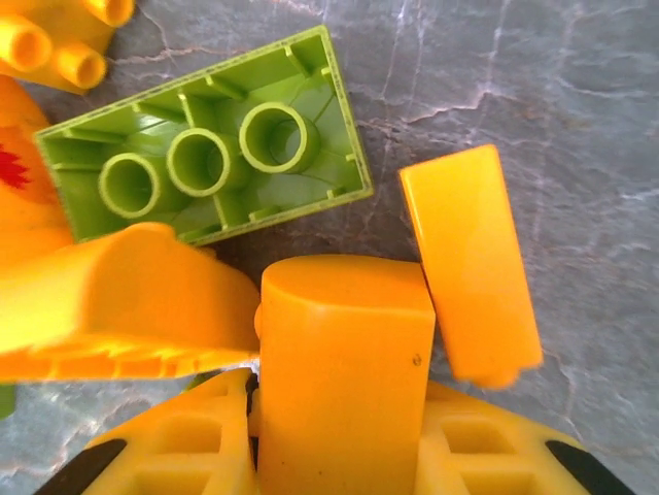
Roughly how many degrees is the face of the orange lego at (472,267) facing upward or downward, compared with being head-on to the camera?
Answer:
downward by 11 degrees
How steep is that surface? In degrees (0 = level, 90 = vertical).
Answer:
2 degrees
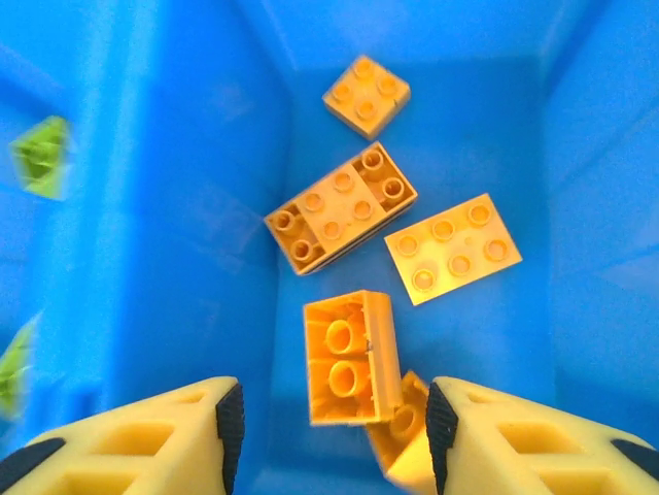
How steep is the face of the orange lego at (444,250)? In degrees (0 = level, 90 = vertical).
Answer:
1 degree
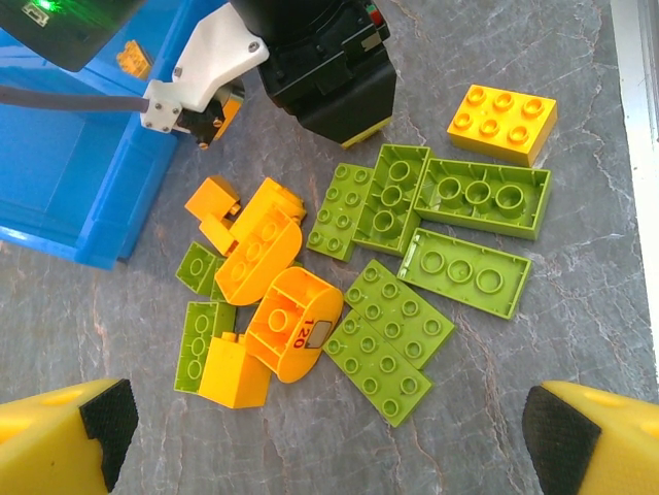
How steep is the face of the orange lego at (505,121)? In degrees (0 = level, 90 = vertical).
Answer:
2 degrees
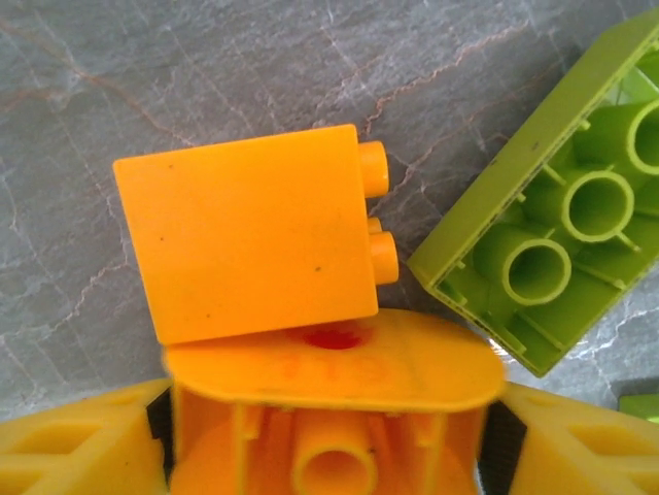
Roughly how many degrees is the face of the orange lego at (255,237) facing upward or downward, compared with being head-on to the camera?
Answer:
downward by 11 degrees
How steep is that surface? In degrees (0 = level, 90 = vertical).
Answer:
1 degree
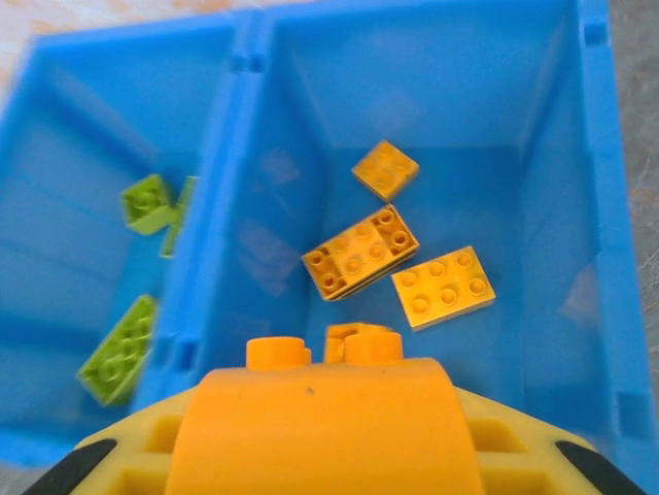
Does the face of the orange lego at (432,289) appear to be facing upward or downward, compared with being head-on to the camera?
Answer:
upward
